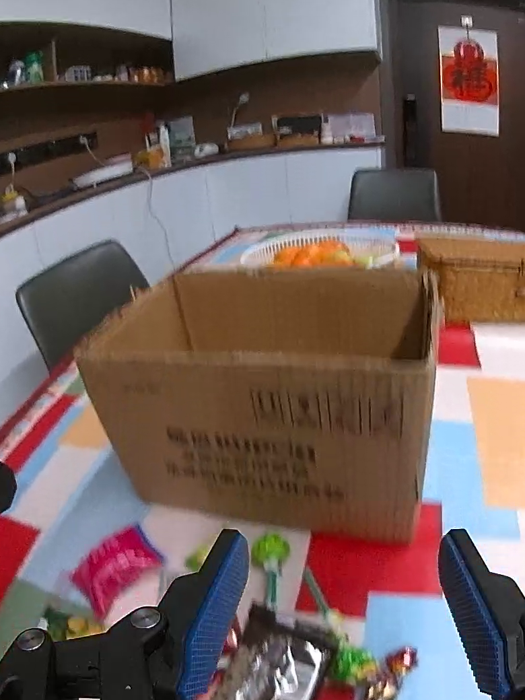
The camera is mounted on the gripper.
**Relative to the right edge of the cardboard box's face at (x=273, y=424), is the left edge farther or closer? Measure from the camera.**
Farther.

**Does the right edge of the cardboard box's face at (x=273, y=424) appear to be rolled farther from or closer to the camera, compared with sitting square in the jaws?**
Closer.

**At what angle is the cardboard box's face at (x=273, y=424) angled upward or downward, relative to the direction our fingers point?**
Down by 27 degrees.

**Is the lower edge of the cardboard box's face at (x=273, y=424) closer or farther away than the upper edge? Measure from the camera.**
Farther away.

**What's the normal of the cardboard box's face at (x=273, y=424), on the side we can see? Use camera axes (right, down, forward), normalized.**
[-0.35, 0.51, -0.78]

